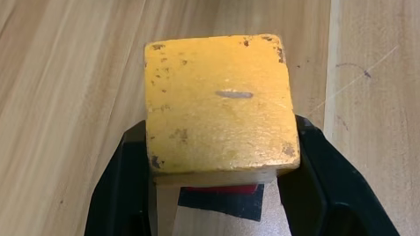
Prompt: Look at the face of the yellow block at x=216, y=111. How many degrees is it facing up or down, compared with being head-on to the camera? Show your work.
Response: Normal (right, down, forward): x=0.04, y=-0.27, z=-0.96
Result: 17 degrees up

